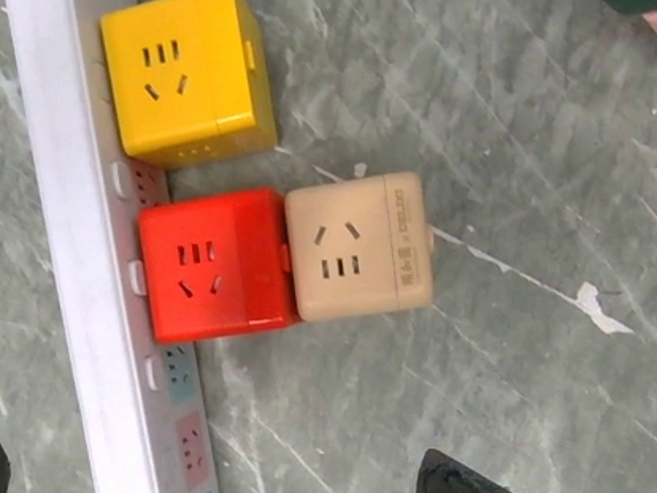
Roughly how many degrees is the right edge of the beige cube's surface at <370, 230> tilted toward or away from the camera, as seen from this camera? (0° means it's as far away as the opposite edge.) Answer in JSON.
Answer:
{"direction": "none", "degrees": 0}
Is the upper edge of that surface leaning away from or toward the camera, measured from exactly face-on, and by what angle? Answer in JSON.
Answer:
{"direction": "away", "degrees": 5}
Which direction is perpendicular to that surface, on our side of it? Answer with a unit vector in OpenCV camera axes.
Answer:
x=-0.05, y=-0.07, z=-1.00
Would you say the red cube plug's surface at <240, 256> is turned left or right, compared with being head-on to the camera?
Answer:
left
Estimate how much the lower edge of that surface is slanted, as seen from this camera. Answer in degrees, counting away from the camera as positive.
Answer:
-1
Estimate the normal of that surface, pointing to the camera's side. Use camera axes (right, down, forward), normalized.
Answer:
x=-0.10, y=-0.04, z=-0.99
